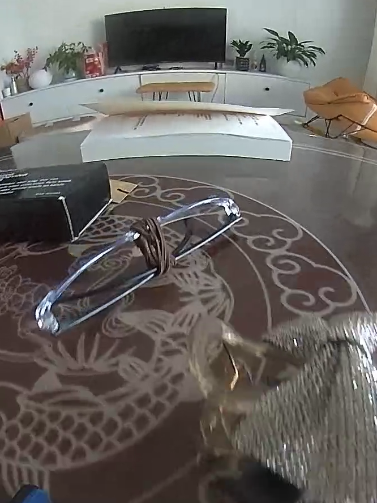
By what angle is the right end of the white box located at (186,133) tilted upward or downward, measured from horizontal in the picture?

0 degrees

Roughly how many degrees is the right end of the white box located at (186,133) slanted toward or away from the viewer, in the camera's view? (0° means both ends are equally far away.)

Toward by 4 degrees

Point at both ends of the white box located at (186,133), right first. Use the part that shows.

(292,142) and (80,140)

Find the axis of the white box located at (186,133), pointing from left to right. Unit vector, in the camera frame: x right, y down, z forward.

(1.00, 0.03, -0.05)

